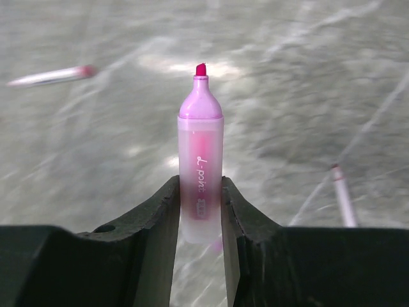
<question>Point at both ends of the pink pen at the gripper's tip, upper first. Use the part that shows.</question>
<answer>column 202, row 63 and column 199, row 243</answer>
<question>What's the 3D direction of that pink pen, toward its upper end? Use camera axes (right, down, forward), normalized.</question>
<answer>x=0.02, y=-0.94, z=-0.34</answer>
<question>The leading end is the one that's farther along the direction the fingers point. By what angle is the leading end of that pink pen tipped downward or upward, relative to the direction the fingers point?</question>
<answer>59° upward</answer>
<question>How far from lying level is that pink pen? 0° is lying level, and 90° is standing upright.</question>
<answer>9°</answer>
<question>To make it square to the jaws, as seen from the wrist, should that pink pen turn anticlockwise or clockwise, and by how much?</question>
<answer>turn it 2° anticlockwise</answer>
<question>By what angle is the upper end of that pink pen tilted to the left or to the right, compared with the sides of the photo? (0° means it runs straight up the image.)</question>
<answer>1° to the right</answer>
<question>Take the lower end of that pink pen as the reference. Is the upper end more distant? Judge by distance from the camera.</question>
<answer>no</answer>
